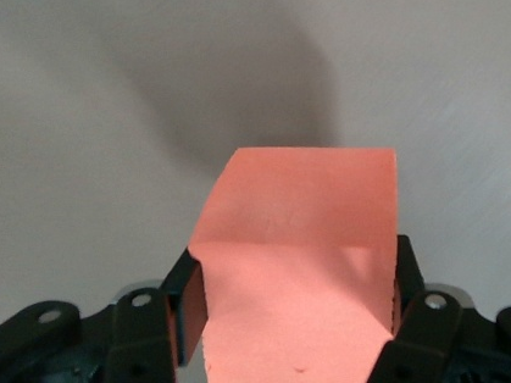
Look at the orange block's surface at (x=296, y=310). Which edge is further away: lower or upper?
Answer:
lower
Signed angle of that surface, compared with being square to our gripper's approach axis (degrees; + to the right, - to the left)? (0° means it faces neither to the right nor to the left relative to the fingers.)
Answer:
-6
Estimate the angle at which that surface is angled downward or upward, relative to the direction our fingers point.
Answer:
down by 14°
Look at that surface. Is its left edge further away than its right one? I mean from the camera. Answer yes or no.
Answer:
yes
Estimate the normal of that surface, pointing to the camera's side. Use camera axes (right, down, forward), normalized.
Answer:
x=-0.24, y=0.50, z=-0.83
